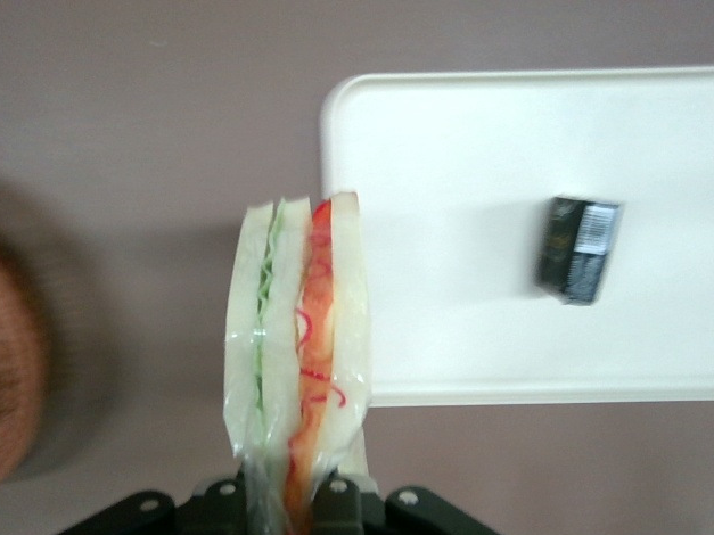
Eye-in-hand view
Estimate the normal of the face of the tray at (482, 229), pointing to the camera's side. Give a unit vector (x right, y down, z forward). [0.00, 0.21, -0.98]
